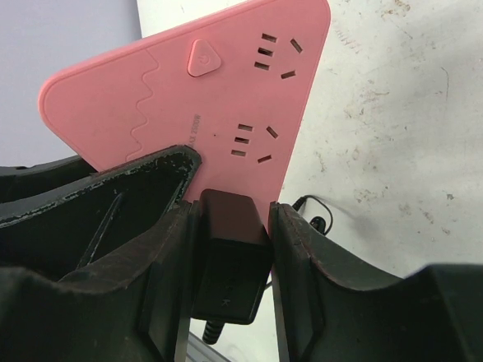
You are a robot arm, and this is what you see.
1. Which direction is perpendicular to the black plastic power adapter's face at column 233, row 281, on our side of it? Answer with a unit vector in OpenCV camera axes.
[0.14, 0.32, -0.94]
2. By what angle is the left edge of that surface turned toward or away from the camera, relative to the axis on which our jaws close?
8 deg toward the camera
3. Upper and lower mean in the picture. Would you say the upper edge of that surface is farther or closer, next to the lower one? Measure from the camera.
closer
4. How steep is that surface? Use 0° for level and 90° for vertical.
66 deg
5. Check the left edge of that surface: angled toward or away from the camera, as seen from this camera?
toward the camera
